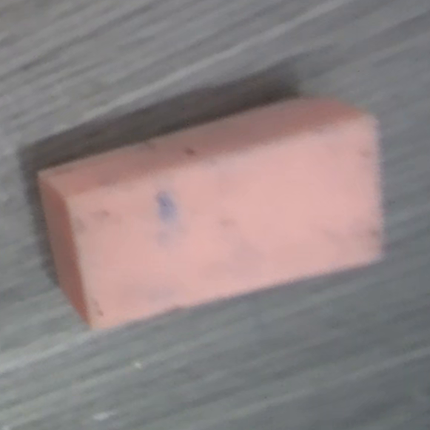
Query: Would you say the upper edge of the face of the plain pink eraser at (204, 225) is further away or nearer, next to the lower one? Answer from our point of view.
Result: Nearer.
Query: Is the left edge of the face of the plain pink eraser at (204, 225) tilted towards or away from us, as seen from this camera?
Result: Towards.
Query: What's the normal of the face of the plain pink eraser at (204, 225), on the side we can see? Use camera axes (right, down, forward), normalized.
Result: [0.57, 0.49, -0.66]
